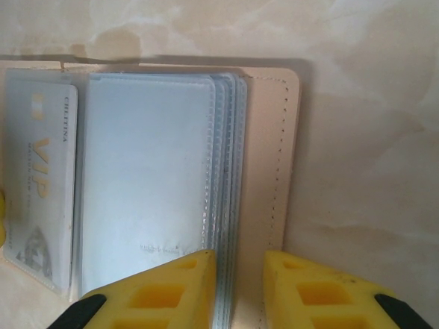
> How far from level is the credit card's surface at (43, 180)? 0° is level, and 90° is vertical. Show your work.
Normal (right, down, forward): x=-0.53, y=0.09, z=-0.85
Up: x=-0.47, y=0.09, z=-0.88
Result: 4°.
